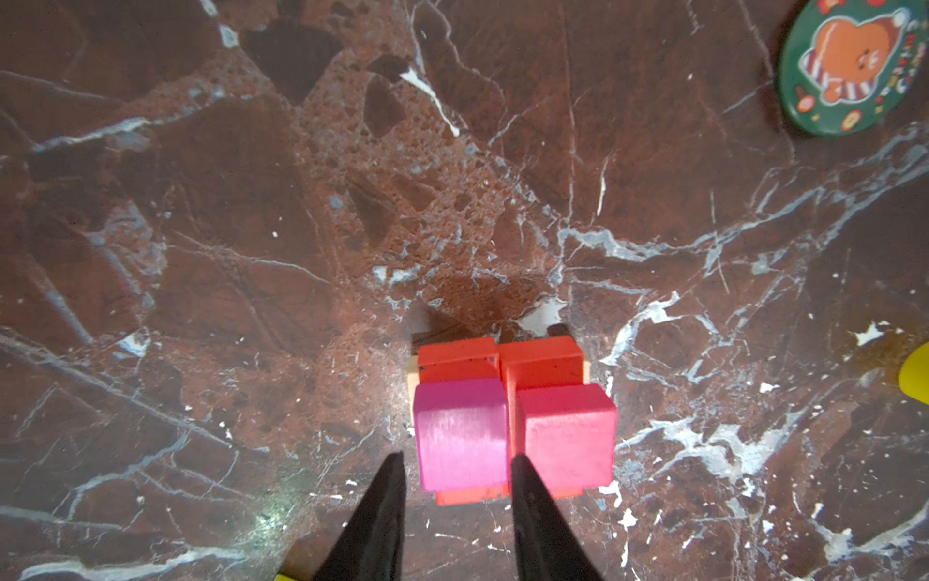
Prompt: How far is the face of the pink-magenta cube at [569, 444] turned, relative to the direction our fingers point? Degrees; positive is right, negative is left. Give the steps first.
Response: Normal (right, down, forward): x=0.05, y=0.28, z=-0.96
Fingers: x=-0.02, y=-0.45, z=0.89
Result: 2

